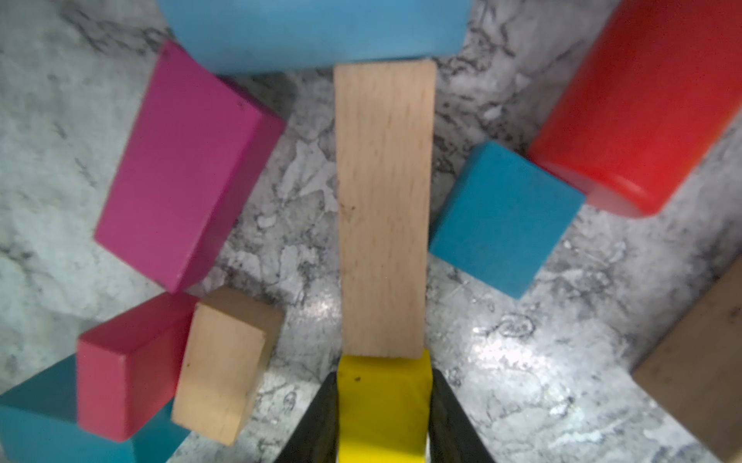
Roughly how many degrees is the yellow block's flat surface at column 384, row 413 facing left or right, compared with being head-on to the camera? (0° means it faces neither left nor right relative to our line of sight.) Left by 4 deg.
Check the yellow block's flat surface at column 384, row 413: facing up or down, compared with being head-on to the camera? Down.
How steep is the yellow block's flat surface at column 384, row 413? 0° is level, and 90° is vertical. 5 deg.
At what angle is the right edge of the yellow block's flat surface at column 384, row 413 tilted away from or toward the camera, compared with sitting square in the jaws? Toward the camera by 3 deg.
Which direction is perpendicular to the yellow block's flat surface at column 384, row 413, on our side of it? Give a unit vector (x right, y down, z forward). [-0.09, 0.17, -0.98]
